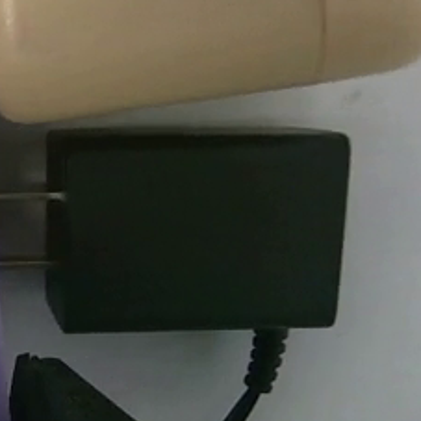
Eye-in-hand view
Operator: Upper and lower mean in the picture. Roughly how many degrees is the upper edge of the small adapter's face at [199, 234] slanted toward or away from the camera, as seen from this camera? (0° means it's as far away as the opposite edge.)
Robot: 8 degrees toward the camera.
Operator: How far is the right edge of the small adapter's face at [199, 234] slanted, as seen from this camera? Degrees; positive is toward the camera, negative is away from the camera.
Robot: -17
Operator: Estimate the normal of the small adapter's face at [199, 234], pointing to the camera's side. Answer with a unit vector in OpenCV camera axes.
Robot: (0.30, 0.11, -0.95)
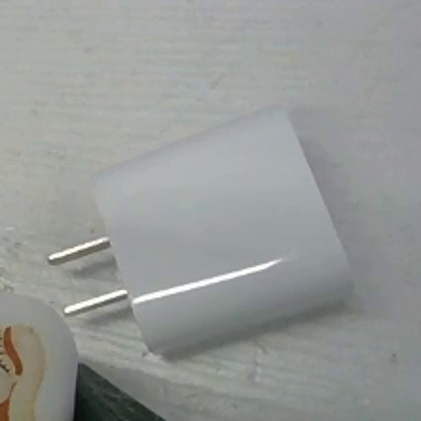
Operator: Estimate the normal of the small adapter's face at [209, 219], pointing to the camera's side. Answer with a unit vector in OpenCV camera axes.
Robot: (-0.04, -0.24, -0.97)
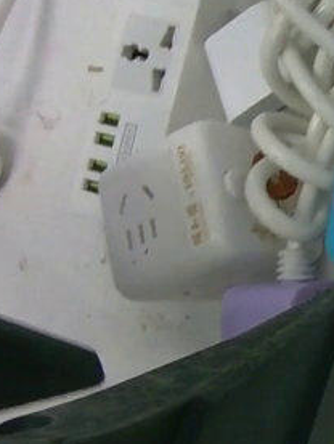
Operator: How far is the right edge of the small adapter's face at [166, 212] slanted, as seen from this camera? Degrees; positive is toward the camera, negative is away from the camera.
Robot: 51
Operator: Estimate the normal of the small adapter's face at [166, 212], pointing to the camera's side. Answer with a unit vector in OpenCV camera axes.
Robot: (-0.77, -0.08, -0.63)
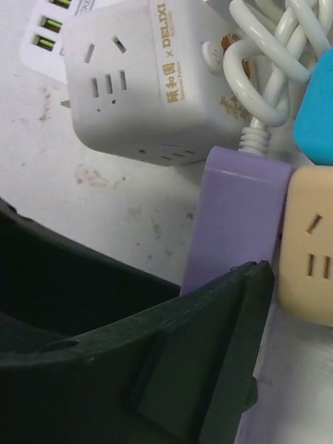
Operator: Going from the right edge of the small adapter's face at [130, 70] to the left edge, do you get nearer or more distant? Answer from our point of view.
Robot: More distant.
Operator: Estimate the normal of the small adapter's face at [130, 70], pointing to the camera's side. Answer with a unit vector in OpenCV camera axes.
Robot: (-0.62, -0.03, -0.78)
